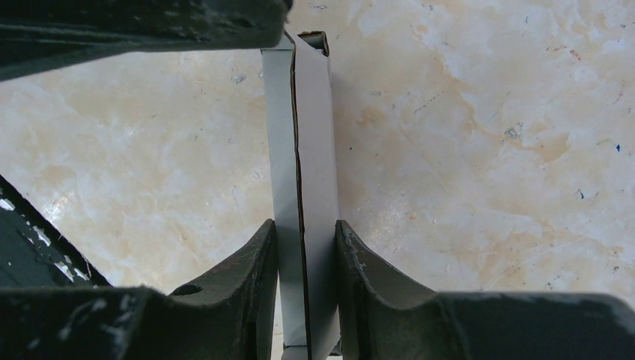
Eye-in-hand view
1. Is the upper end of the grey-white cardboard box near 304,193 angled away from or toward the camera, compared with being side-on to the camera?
Toward the camera.
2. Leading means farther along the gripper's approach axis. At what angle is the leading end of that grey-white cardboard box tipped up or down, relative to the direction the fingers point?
47° up.
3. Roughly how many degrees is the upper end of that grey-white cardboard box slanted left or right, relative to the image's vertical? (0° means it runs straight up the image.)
3° left.
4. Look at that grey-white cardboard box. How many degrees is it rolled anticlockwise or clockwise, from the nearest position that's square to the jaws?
4° anticlockwise.
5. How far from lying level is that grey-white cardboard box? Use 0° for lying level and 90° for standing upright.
1°.
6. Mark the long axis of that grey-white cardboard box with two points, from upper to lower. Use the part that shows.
295,31 and 313,359
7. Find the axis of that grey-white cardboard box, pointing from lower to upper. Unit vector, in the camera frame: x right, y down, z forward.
x=-0.05, y=-0.99, z=-0.11
